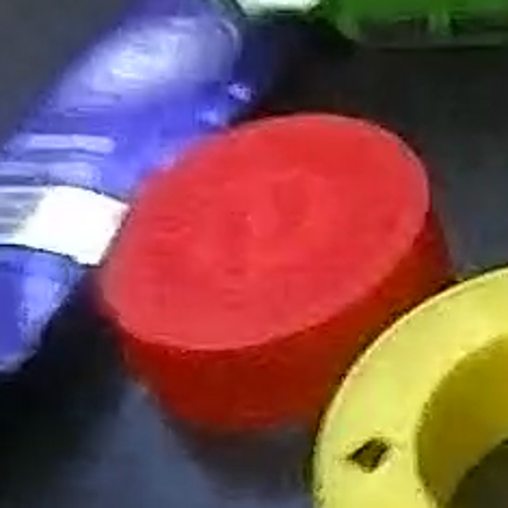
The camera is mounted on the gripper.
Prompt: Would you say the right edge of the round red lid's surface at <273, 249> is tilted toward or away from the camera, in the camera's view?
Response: toward the camera

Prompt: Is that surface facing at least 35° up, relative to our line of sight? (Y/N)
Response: Y

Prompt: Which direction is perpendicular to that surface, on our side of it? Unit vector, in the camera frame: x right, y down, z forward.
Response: (-0.31, -0.70, -0.64)

